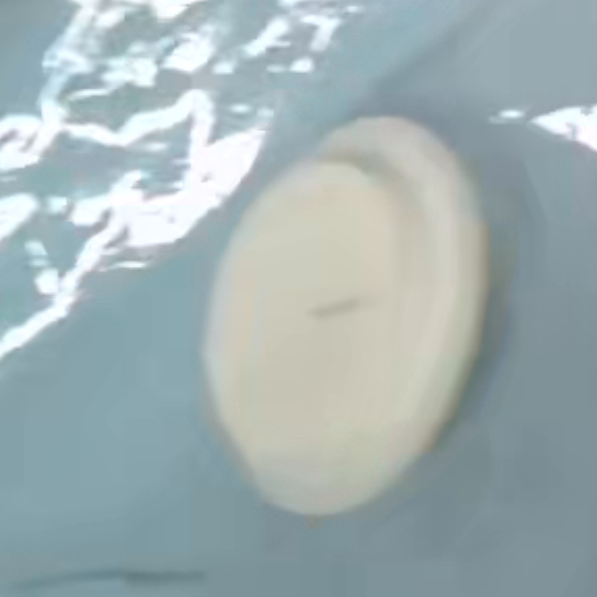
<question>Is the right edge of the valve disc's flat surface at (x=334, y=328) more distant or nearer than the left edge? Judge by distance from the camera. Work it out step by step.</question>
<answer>Normal (right, down, forward): [-0.70, -0.18, -0.69]
Result: nearer</answer>
